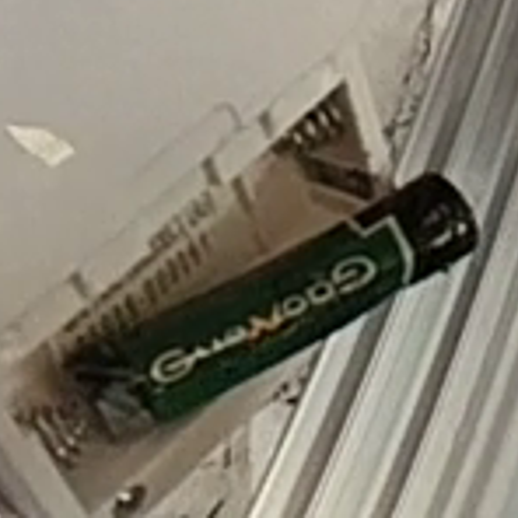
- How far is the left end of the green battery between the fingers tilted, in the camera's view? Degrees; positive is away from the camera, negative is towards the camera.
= -17
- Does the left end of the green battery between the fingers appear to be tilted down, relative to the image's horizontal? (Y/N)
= Y
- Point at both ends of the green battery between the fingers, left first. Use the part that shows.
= (89, 408) and (463, 199)
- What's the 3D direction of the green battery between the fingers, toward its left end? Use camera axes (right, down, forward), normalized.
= x=-0.84, y=0.47, z=-0.29
